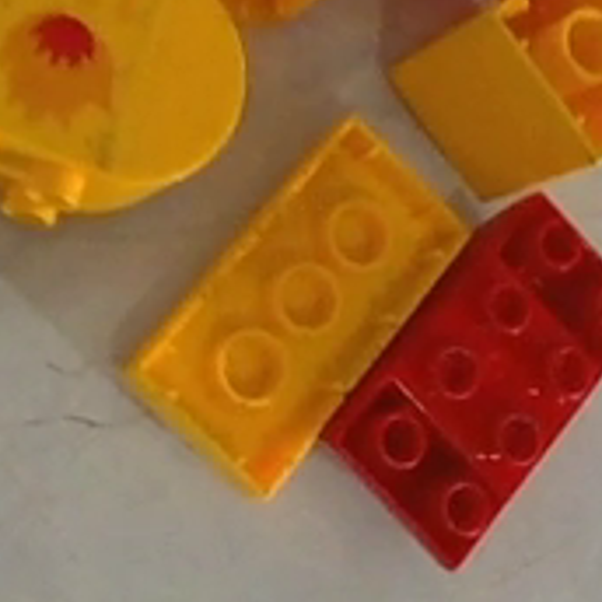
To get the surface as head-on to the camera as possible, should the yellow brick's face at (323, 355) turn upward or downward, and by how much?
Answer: turn it 10 deg downward
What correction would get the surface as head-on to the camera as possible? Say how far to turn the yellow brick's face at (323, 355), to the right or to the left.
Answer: turn it 19 deg to the left
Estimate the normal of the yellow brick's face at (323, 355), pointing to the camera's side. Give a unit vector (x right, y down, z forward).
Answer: [0.30, -0.19, -0.93]
